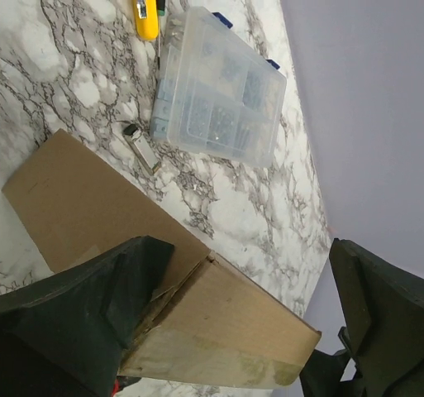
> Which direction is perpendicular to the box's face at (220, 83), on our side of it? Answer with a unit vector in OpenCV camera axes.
(0.79, 0.22, -0.57)
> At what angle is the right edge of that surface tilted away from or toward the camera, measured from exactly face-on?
54° away from the camera
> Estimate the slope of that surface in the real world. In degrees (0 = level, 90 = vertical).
3°
